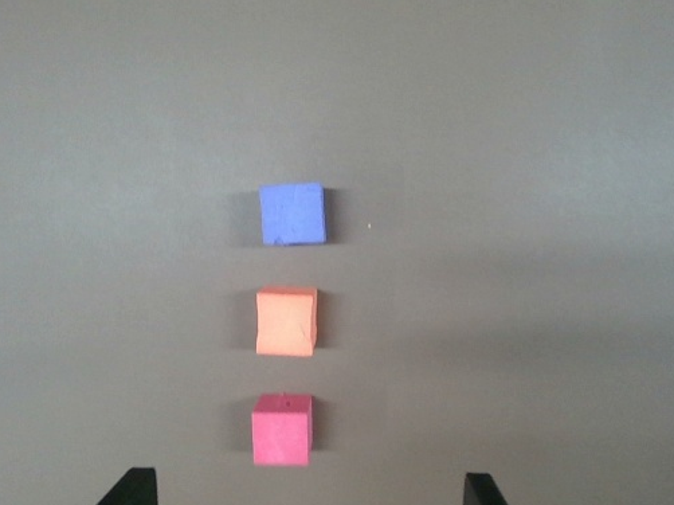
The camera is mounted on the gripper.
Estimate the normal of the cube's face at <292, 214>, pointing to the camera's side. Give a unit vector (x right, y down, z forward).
[0.02, 0.10, -0.99]
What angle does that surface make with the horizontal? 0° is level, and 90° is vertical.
3°
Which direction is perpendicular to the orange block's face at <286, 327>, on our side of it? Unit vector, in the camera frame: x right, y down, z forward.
[-0.04, 0.09, -1.00]
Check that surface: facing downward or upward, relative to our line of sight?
down
